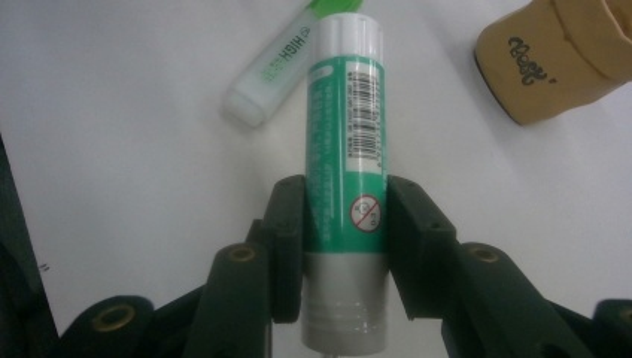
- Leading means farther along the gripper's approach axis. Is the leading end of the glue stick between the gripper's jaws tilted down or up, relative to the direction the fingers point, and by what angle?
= Up by 61°
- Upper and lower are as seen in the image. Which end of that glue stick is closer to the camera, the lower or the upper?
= Lower
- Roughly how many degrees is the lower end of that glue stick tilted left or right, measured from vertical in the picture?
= 0°
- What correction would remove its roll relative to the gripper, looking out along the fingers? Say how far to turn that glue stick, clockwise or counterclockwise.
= Turn it counterclockwise by 1°
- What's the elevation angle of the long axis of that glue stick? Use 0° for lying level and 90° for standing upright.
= 8°
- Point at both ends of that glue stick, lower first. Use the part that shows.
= column 344, row 357 and column 346, row 13
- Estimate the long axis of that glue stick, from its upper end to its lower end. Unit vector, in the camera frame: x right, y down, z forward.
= [-0.02, 0.98, -0.20]
